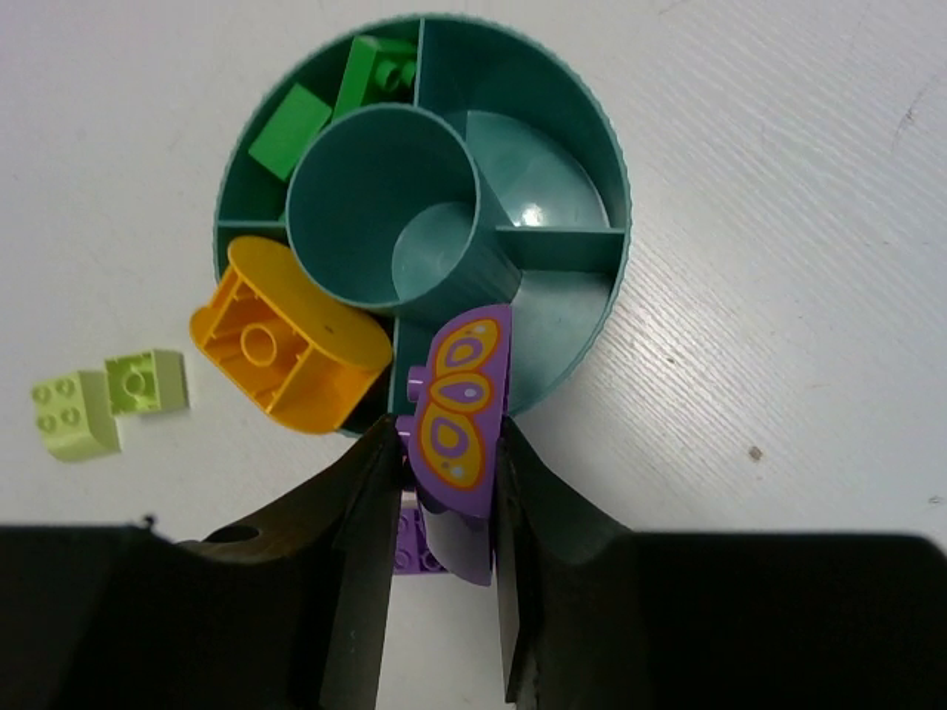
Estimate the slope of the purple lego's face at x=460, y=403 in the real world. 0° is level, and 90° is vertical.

29°

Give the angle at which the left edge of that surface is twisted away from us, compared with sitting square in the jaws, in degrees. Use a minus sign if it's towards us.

3

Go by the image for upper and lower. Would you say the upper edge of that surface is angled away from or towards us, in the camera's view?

Away from us

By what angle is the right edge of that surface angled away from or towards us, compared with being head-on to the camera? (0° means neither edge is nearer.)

5° towards us

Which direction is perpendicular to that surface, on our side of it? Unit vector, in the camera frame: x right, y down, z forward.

(-0.05, -0.51, -0.86)

